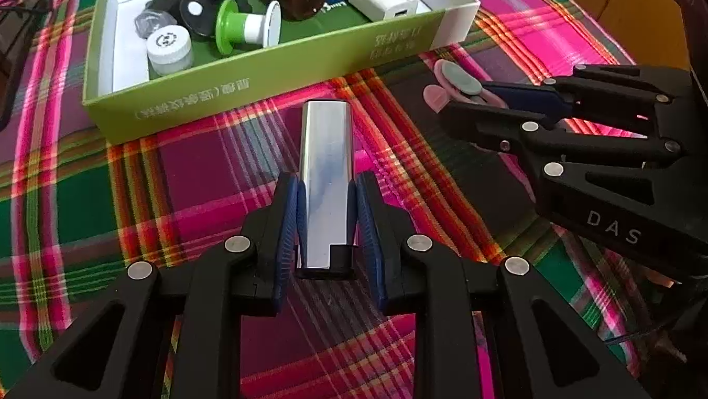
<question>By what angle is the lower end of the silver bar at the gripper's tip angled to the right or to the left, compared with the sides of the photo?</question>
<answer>left by 1 degree</answer>
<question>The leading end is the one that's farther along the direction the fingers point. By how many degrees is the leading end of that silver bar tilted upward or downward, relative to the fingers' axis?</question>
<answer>up by 35 degrees</answer>
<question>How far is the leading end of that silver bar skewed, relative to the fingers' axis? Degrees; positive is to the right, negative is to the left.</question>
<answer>2</answer>
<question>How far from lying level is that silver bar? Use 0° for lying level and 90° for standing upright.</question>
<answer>0 degrees</answer>
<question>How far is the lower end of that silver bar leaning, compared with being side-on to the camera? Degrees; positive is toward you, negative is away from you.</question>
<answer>25</answer>
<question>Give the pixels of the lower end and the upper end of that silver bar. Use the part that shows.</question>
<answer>(326,276) and (329,100)</answer>
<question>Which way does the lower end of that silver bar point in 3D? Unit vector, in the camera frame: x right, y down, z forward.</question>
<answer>(0.03, 0.93, -0.36)</answer>
